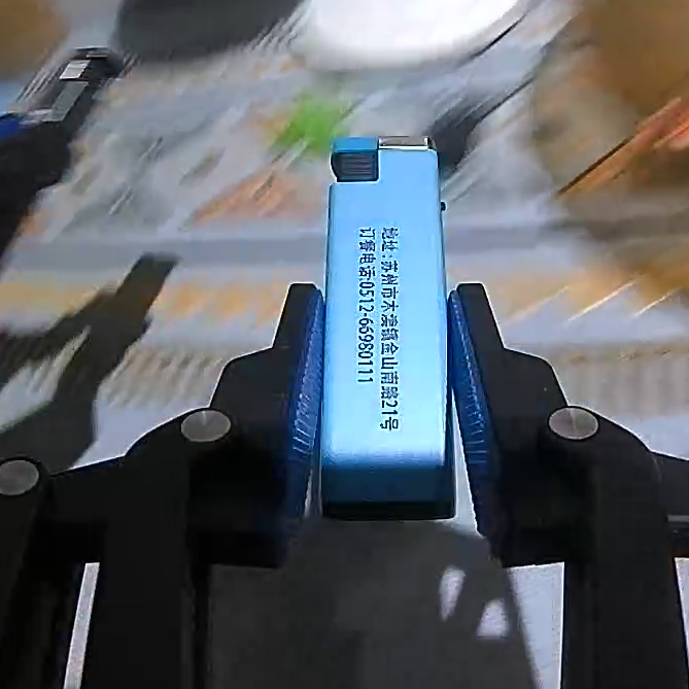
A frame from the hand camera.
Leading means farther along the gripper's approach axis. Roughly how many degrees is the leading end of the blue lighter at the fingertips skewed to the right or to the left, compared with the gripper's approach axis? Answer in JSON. {"direction": "right", "degrees": 1}
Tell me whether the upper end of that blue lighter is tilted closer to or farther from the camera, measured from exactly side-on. farther
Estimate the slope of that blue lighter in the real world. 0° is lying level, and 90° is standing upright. 6°
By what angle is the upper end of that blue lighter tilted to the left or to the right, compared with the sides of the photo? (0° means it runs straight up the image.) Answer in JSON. {"direction": "none", "degrees": 0}
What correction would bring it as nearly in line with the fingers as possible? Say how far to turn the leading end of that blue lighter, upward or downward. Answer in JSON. {"turn": "down", "degrees": 34}
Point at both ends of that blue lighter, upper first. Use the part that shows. (388, 138) and (385, 519)
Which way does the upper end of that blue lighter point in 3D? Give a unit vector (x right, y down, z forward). (0.04, -0.92, 0.39)
